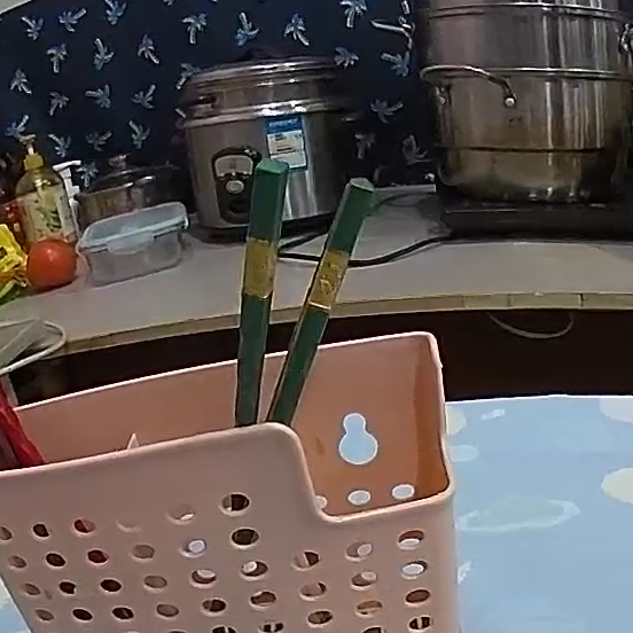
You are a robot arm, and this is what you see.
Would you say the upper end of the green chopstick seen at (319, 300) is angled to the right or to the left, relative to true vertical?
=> Right.
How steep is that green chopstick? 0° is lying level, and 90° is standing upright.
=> 64°.
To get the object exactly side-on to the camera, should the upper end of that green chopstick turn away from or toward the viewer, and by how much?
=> Turn it 17° away from the viewer.
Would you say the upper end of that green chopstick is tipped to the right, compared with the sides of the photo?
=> Yes.
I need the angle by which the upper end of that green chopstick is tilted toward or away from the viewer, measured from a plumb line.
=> 2° toward.
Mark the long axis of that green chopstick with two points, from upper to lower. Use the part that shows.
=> (363, 179) and (279, 423)
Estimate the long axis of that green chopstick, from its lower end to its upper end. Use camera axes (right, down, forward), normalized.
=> (0.30, -0.90, -0.31)
